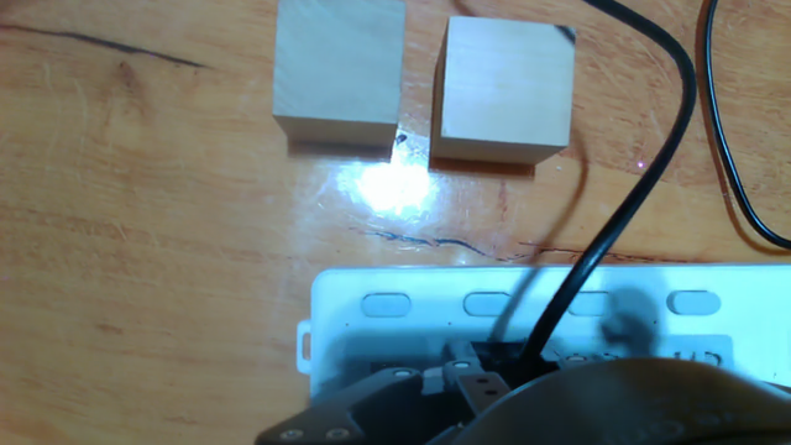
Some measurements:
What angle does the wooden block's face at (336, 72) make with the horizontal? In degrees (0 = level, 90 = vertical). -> 1°
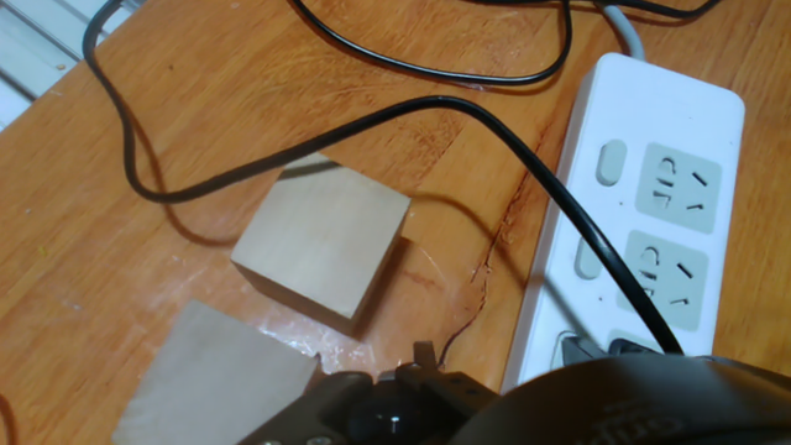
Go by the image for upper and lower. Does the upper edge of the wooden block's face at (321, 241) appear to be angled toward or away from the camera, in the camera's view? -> away
